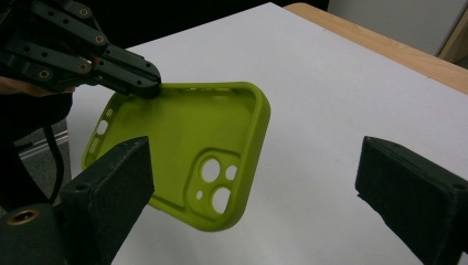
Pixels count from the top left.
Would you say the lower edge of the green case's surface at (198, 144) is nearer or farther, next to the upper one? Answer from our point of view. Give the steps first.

Normal (right, down, forward): (-0.53, -0.31, -0.79)
Result: nearer

